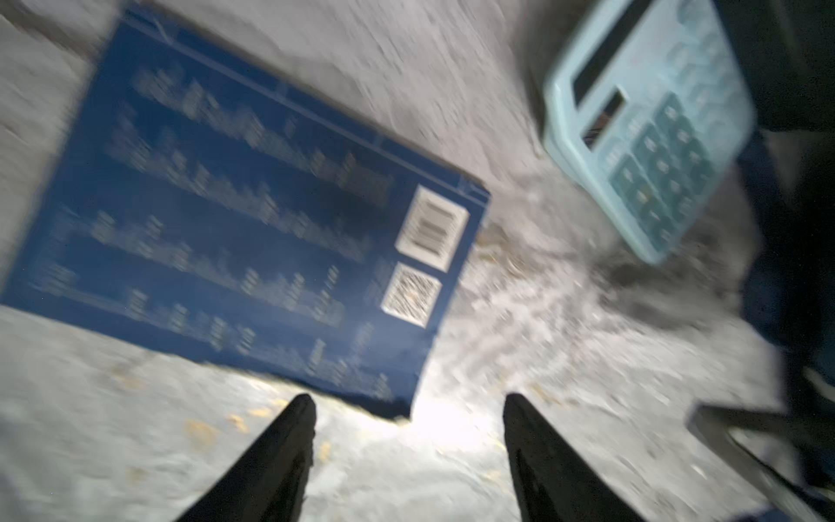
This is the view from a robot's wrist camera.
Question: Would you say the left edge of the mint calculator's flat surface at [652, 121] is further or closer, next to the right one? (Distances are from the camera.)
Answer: Closer.

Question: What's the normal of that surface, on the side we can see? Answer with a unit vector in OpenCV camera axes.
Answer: (0.28, 0.25, -0.93)

